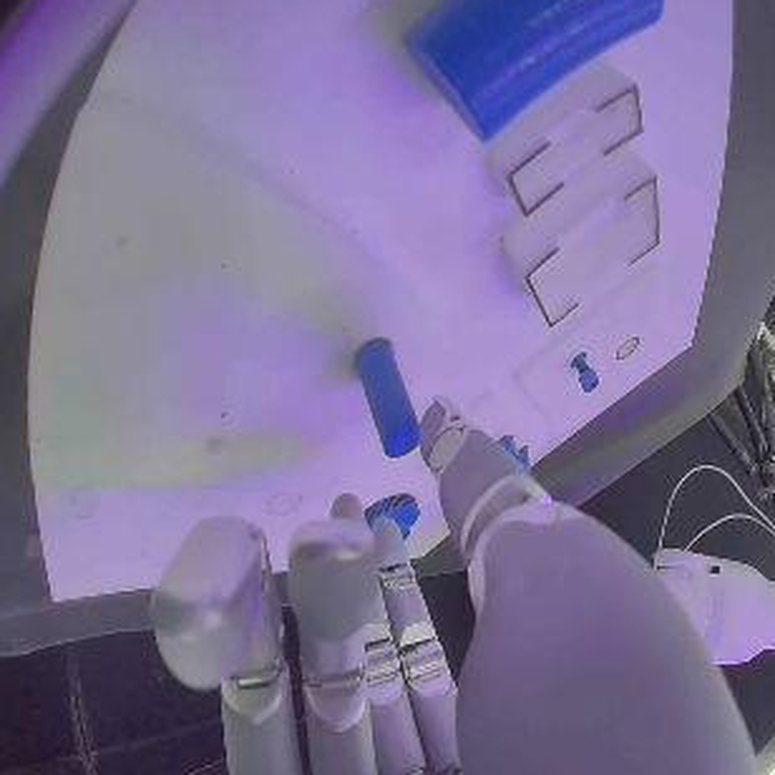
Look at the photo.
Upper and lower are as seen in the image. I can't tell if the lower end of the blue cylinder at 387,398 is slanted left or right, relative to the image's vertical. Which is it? right
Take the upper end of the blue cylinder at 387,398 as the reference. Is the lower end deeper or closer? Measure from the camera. closer
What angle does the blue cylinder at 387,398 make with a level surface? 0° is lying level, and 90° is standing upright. 88°
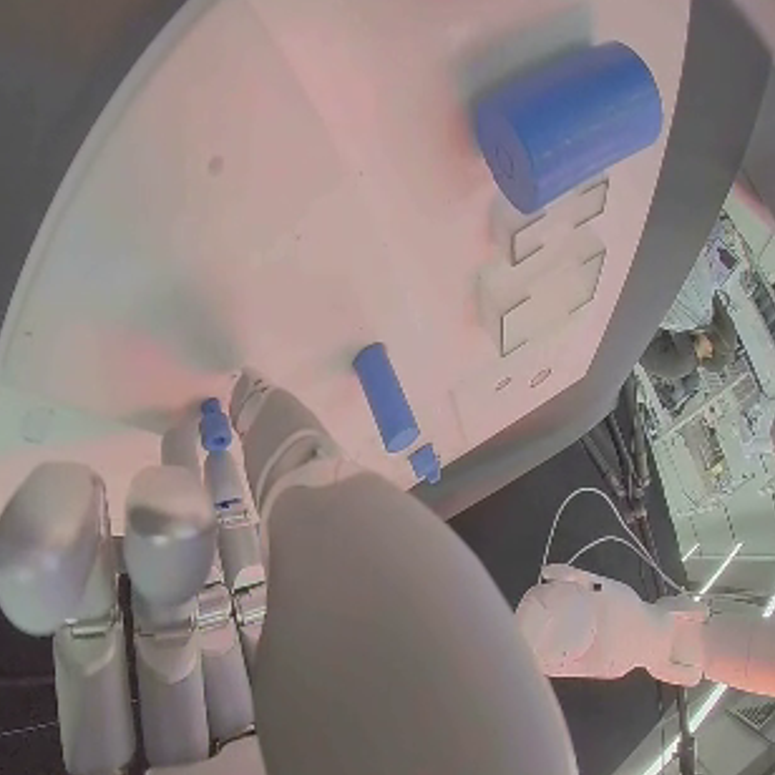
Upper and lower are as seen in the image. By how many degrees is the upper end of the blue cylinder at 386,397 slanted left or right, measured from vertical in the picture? left by 22°
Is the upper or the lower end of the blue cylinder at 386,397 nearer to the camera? lower
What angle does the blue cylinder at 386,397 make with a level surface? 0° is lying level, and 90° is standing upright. 89°
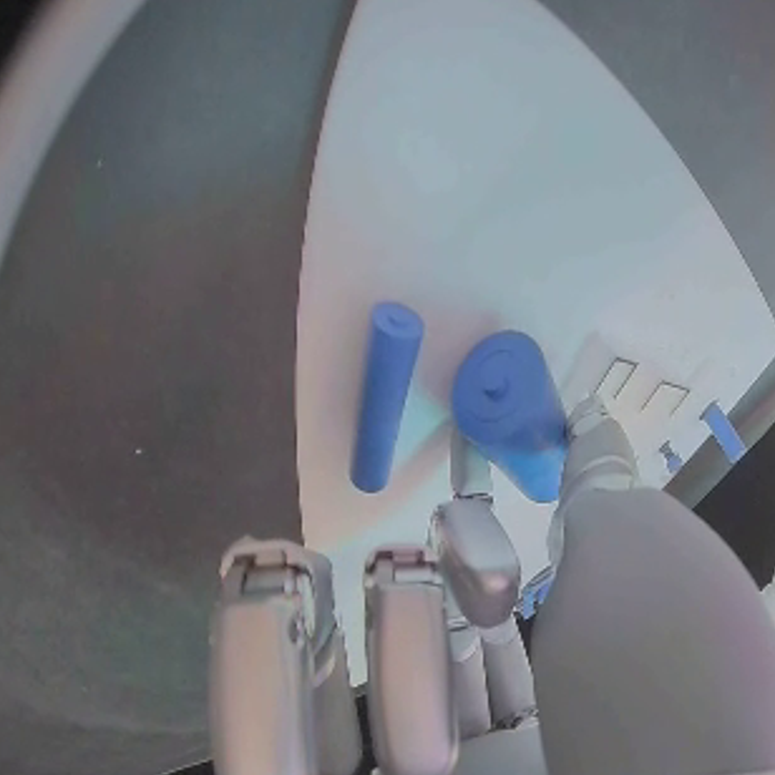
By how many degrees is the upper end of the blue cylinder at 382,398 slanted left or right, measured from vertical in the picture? right by 11°
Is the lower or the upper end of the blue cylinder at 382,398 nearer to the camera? upper
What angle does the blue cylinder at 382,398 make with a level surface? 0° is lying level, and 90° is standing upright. 1°
